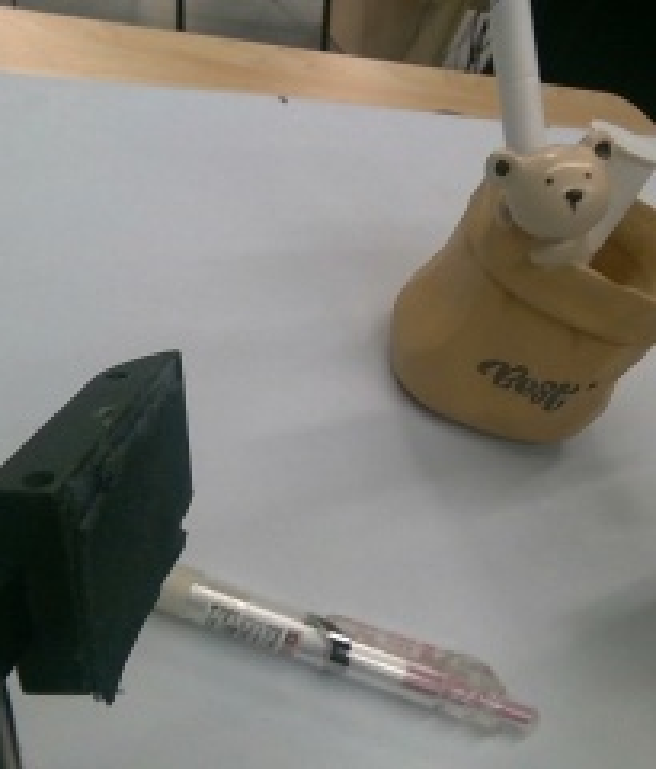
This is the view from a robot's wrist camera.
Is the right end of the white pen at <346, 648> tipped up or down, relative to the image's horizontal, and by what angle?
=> 19 deg down
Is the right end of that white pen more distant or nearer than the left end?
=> More distant
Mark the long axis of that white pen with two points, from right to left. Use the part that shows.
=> <538, 712> and <162, 586>
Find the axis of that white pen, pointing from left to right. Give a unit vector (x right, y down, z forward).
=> [0.92, 0.37, 0.12]
